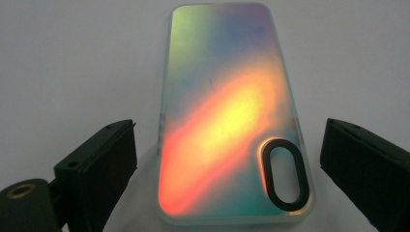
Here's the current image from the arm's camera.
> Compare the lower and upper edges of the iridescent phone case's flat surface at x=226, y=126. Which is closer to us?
Lower
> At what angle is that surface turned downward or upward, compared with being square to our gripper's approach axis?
Up by 44 degrees
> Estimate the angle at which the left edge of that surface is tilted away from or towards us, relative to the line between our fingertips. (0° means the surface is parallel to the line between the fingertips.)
Towards by 1 degree
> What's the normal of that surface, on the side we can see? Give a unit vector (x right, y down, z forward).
[0.01, -0.45, -0.89]
